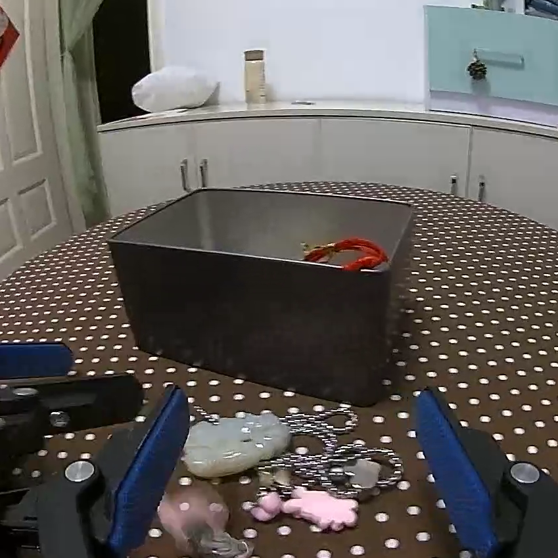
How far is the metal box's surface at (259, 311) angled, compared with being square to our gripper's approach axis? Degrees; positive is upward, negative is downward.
-15
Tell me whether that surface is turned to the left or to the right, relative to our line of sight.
left
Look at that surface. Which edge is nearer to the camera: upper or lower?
upper
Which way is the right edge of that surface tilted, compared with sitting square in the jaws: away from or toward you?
toward
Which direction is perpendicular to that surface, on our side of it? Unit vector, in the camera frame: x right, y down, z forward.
[-0.39, 0.45, -0.80]
